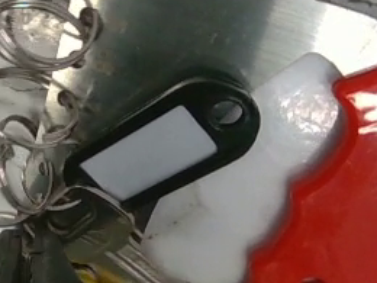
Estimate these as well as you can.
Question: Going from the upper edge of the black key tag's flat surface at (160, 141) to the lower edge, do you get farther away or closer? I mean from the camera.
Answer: farther away

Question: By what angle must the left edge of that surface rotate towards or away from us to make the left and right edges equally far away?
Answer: turn it towards us by 5 deg

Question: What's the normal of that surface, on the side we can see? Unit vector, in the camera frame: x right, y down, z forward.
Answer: (-0.03, 0.49, -0.87)

